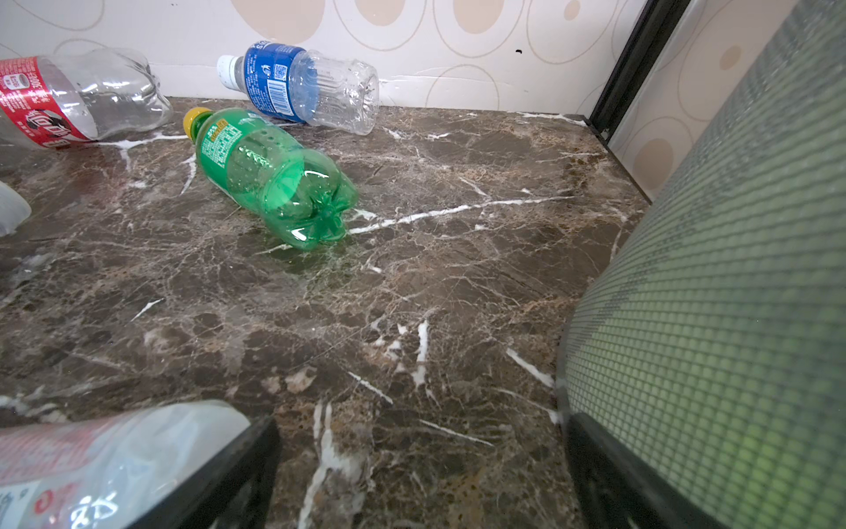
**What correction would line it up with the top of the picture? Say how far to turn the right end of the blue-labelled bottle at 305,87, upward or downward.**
Turn it up by 13 degrees

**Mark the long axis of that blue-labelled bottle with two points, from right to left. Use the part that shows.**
378,104 and 217,67

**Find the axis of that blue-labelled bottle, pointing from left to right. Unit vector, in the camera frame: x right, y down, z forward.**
x=0.98, y=0.21, z=0.01

